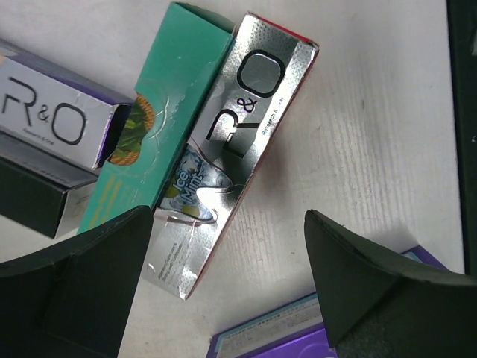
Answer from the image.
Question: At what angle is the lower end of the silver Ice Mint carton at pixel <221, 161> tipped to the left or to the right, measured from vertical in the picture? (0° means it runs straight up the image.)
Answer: 25° left

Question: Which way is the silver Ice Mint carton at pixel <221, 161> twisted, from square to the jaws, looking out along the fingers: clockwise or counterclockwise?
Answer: CW

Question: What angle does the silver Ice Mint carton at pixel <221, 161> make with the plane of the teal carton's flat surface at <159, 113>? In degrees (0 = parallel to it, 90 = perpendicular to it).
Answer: 1°

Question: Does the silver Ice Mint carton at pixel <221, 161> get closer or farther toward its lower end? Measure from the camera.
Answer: Farther

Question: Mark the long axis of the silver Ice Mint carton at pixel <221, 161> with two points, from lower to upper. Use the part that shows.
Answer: <163, 290> and <283, 27>

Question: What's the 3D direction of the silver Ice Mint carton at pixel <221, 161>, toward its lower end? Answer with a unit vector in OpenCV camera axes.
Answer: x=-0.42, y=0.87, z=0.25

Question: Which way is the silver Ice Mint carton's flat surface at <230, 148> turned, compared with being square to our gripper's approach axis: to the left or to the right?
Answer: Left

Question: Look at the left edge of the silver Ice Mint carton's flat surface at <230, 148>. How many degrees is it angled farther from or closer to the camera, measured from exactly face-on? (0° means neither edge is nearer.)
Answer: 9° farther

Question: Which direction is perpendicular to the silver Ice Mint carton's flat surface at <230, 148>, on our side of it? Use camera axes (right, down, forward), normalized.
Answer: x=-0.12, y=0.21, z=-0.97

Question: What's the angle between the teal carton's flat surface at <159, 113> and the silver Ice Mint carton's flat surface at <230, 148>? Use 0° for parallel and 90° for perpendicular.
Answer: 1°

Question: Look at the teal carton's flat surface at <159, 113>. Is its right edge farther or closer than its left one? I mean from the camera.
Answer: Closer

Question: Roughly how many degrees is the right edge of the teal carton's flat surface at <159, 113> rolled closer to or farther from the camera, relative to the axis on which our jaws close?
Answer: 7° closer

